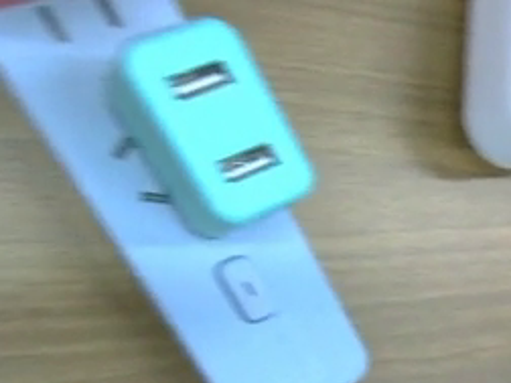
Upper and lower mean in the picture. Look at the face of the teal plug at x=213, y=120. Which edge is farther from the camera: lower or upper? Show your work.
Normal (right, down, forward): (0.17, -0.11, -0.98)
Result: the upper edge
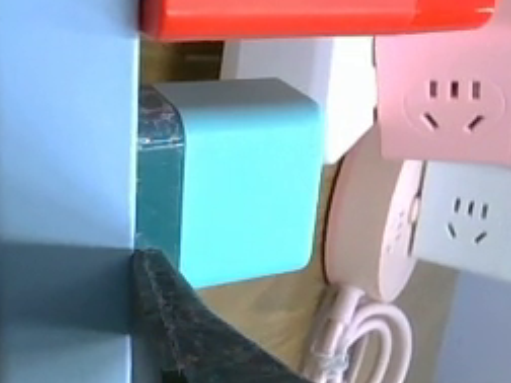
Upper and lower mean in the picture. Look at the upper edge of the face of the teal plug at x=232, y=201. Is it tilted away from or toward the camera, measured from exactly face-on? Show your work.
Normal (right, down, forward): (0.49, 0.35, -0.80)
Result: toward the camera
